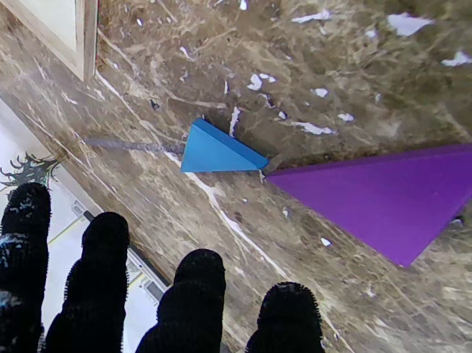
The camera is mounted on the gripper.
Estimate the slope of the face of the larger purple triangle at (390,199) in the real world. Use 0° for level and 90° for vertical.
4°
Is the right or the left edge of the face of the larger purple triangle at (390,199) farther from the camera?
left
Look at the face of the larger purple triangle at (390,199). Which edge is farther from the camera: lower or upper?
lower
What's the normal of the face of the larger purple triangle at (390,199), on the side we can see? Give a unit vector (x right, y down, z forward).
(-0.63, 0.50, -0.59)
